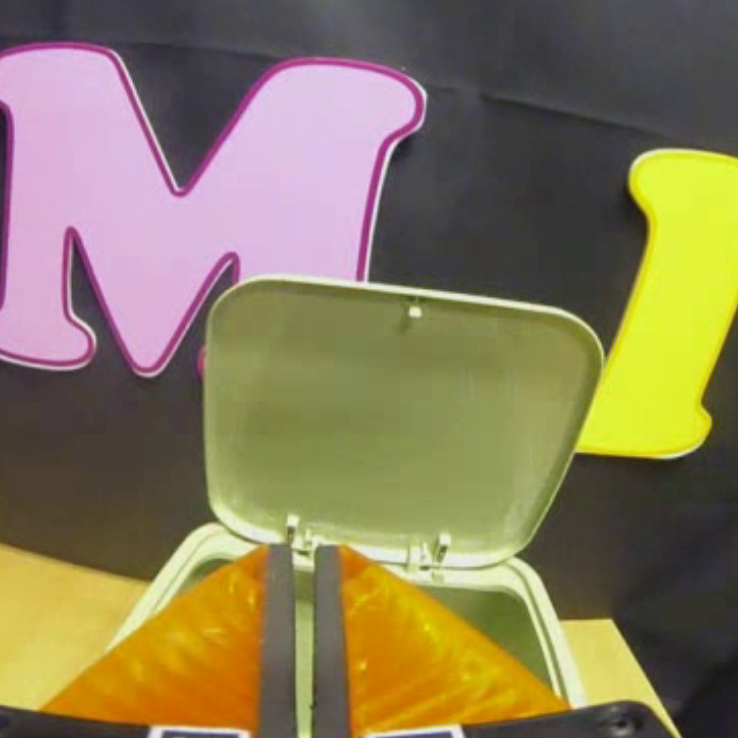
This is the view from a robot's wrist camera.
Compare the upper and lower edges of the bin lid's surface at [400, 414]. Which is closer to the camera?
upper

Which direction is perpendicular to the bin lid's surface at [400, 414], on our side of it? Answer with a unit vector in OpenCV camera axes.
(-0.05, 0.50, -0.87)

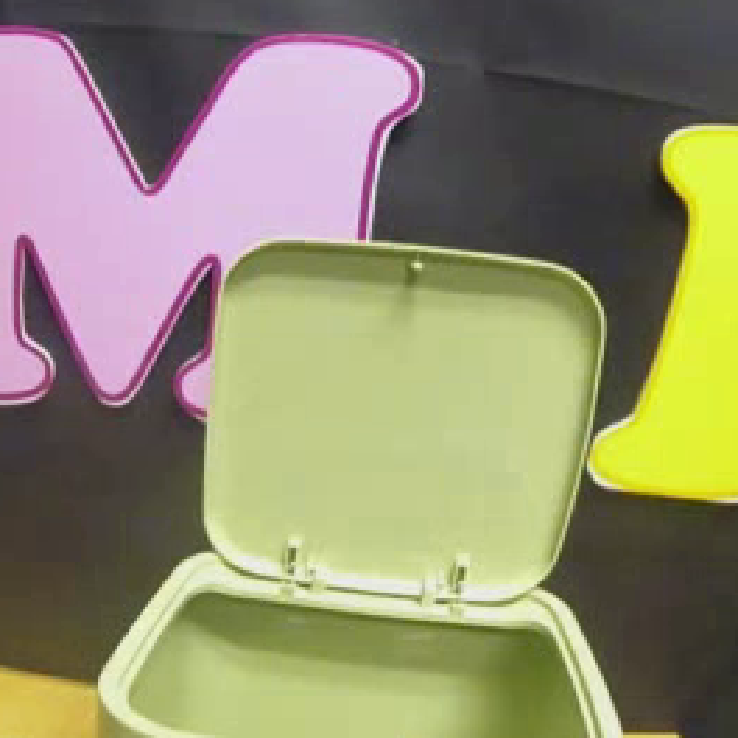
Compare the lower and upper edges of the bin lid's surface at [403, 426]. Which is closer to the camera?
upper

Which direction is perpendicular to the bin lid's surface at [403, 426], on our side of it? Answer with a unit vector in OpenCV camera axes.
(-0.07, 0.22, -0.97)

